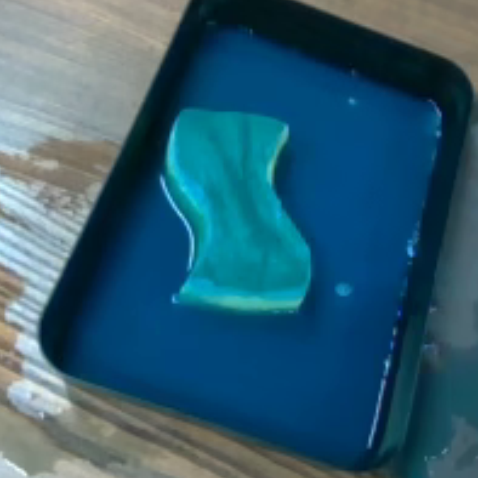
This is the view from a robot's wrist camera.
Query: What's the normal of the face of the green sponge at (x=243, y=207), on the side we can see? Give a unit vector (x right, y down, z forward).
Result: x=0.11, y=-0.40, z=-0.91
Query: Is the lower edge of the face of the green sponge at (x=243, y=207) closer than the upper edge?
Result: Yes
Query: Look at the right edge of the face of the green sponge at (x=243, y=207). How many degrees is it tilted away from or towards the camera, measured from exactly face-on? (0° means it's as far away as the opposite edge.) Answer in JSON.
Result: {"direction": "away", "degrees": 7}
